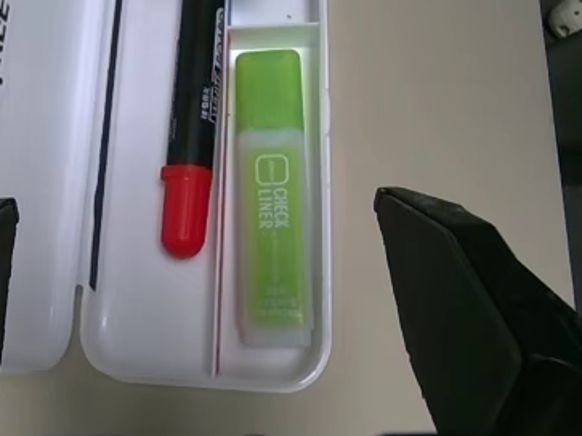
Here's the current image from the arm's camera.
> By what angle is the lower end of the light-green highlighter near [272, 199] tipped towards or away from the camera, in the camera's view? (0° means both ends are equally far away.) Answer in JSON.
{"direction": "towards", "degrees": 13}
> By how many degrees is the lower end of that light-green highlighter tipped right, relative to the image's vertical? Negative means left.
2
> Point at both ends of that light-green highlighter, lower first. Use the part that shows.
[275, 346] and [267, 51]
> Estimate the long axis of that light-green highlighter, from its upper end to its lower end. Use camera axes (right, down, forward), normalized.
x=0.03, y=0.98, z=-0.19
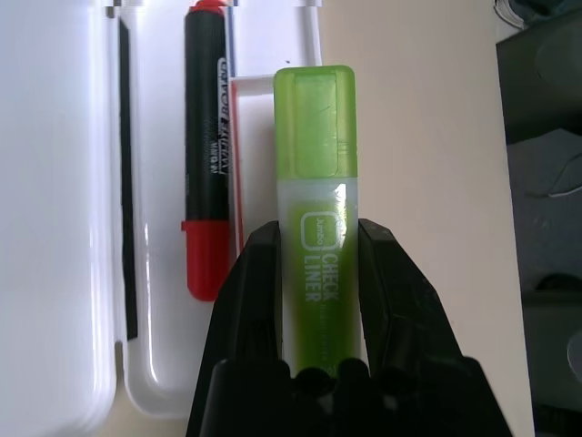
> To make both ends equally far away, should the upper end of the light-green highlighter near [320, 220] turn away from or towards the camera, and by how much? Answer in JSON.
{"turn": "away", "degrees": 6}
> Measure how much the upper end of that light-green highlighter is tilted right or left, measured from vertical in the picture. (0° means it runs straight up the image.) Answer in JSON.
{"direction": "left", "degrees": 1}
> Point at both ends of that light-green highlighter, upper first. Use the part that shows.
[318, 66] and [321, 375]
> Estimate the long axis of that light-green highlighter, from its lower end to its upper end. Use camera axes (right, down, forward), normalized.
x=-0.02, y=-1.00, z=-0.07
